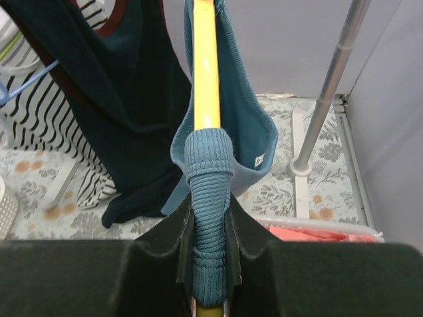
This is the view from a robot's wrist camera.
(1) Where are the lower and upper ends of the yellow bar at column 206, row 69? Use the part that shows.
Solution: column 208, row 129 and column 203, row 0
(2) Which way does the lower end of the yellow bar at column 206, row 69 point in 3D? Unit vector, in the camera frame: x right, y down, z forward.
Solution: (0.04, 0.95, -0.31)
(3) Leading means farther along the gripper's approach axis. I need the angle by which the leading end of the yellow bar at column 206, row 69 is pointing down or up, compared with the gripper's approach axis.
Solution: 23 degrees up
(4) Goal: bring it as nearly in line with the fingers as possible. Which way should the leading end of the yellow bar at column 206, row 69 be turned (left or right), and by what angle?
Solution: turn it 3 degrees right
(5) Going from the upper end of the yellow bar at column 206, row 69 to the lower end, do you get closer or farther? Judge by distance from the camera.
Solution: closer
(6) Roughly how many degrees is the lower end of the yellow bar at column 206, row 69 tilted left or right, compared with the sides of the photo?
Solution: 2 degrees right
